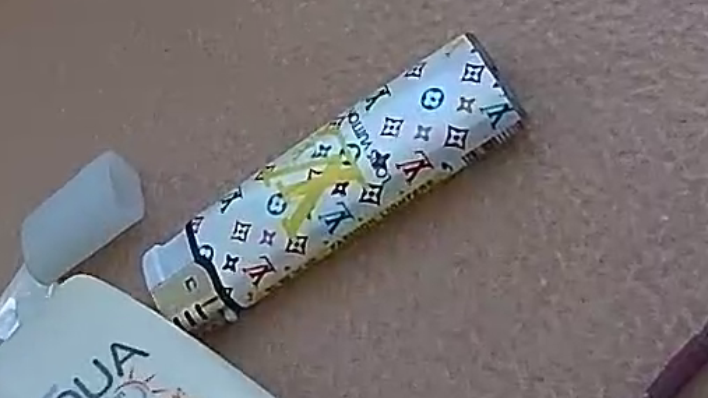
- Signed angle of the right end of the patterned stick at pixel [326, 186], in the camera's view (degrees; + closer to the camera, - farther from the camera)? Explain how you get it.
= Ends: right [498, 69]; left [155, 306]
Axis, left to right (right, down, forward): (0.81, -0.55, -0.23)
Result: 15
